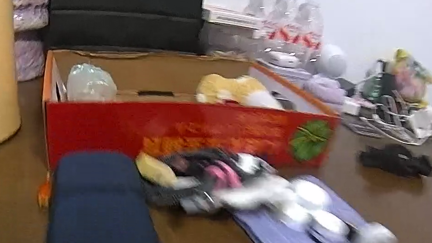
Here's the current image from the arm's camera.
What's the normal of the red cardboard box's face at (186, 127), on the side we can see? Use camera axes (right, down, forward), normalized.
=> [0.38, 0.43, -0.82]
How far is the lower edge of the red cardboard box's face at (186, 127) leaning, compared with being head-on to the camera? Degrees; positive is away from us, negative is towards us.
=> 28
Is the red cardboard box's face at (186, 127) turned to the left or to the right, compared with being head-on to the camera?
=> right
